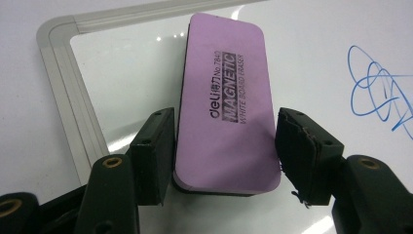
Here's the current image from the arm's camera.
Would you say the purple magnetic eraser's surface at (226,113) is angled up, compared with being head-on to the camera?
yes
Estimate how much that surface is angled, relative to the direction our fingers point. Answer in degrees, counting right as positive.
16
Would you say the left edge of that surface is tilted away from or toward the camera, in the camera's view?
toward
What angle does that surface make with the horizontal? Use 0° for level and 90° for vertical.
2°
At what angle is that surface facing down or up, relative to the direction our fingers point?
41° up
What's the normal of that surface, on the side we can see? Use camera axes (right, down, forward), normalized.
(0.21, -0.38, -0.90)
